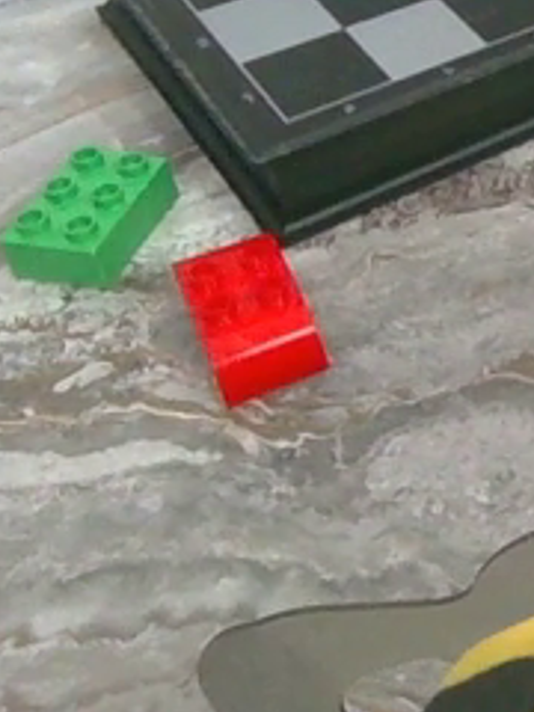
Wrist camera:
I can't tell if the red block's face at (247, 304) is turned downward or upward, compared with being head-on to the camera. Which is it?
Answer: upward
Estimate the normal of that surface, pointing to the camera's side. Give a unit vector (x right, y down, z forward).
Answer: x=-0.16, y=-0.58, z=-0.80
